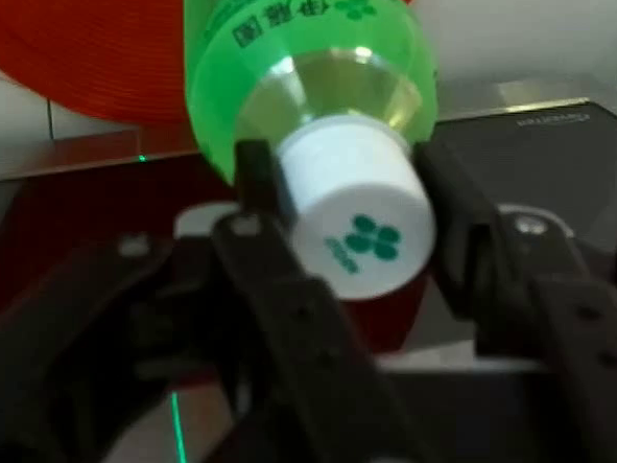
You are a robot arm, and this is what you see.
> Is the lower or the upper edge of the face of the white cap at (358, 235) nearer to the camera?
The upper edge
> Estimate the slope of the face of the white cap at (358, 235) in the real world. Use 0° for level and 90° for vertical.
12°
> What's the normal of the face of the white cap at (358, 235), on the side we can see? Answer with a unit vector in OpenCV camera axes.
[0.05, 0.59, -0.81]
